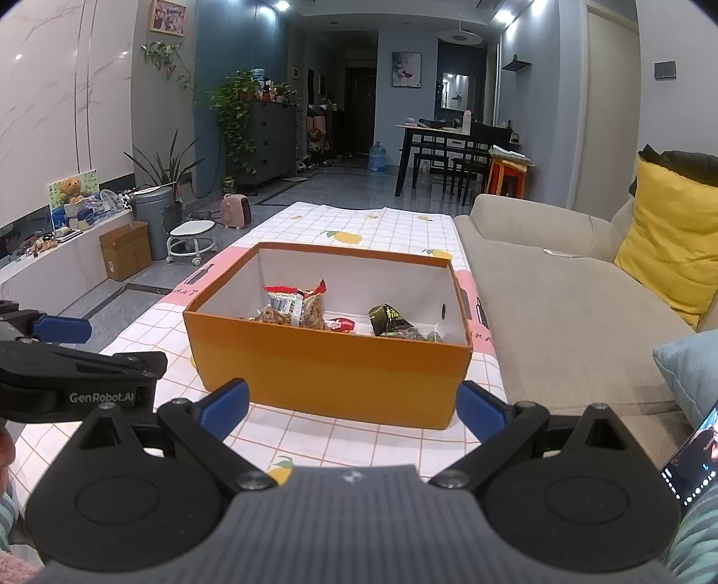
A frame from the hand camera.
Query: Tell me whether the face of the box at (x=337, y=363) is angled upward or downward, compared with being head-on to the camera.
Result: down
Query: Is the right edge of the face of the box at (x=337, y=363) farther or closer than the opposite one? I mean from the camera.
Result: closer
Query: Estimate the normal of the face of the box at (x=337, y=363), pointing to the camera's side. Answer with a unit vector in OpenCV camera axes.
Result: (-0.13, 0.45, -0.88)
